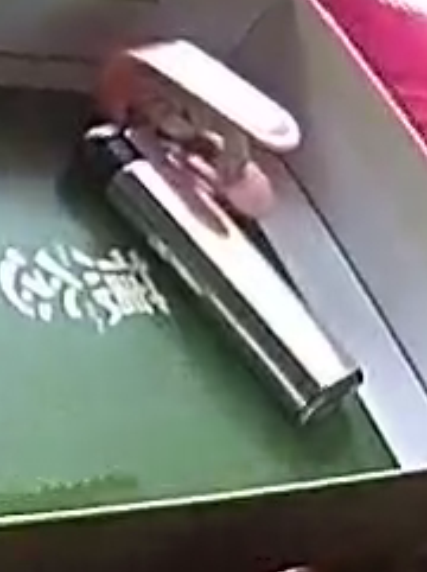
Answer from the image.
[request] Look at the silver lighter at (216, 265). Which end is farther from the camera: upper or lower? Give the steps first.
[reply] Ends: upper (91, 129); lower (338, 403)
Axis, lower to upper (right, down, forward): (-0.66, -0.71, 0.25)
Result: Upper.
